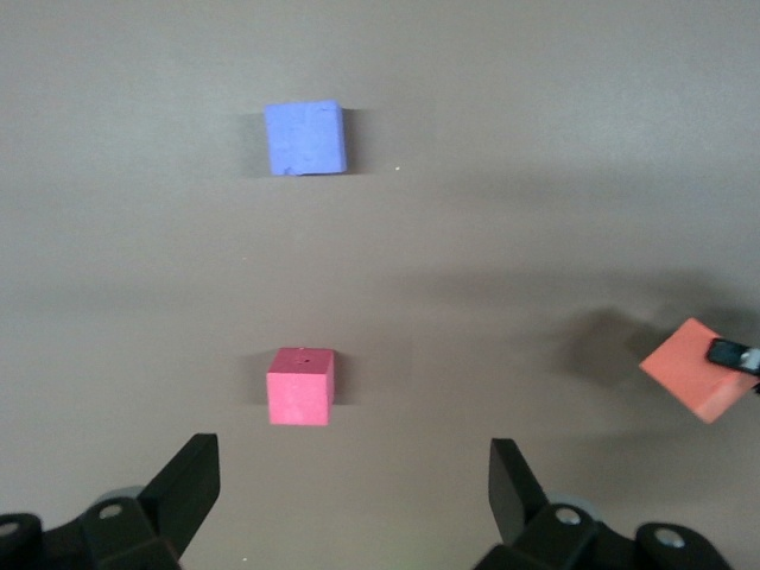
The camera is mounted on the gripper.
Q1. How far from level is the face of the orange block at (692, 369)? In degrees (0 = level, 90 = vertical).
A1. 52 degrees

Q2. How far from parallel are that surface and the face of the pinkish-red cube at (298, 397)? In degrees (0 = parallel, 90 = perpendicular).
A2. 52 degrees

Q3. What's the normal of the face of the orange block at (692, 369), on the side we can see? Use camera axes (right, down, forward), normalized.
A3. (-0.65, -0.27, -0.71)

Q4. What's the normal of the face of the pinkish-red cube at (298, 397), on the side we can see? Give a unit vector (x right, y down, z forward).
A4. (-0.01, 0.28, -0.96)

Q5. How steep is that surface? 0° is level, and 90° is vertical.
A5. 0 degrees

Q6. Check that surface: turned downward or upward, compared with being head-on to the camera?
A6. down

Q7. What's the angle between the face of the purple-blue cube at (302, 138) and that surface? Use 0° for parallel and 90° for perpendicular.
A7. 1 degree

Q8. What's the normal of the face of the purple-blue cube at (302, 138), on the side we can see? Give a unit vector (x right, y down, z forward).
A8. (0.01, 0.28, -0.96)

